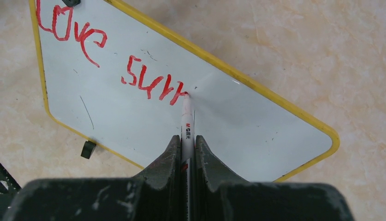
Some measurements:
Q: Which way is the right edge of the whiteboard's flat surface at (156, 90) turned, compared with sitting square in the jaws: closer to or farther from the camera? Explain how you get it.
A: Normal (right, down, forward): [-0.28, 0.63, -0.72]
Line between the fingertips: [1.00, 0.01, 0.00]
Result: Closer to the camera.
